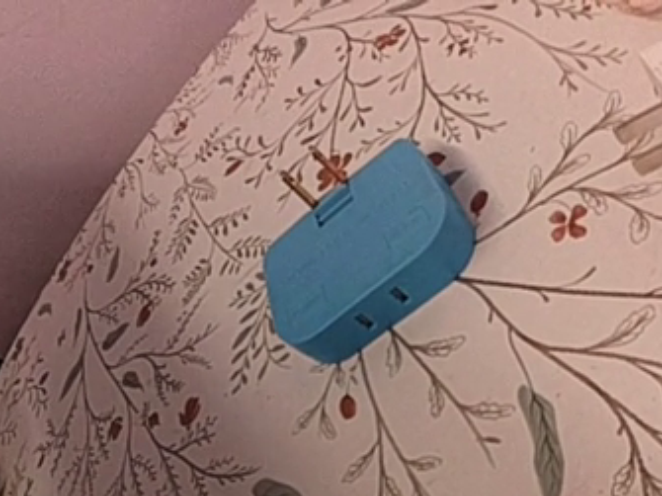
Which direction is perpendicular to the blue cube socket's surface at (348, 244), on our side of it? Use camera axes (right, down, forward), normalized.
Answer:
(-0.64, -0.50, -0.58)
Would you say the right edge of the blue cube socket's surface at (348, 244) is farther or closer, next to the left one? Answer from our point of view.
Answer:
Closer
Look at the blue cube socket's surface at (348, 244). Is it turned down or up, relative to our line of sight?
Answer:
Up
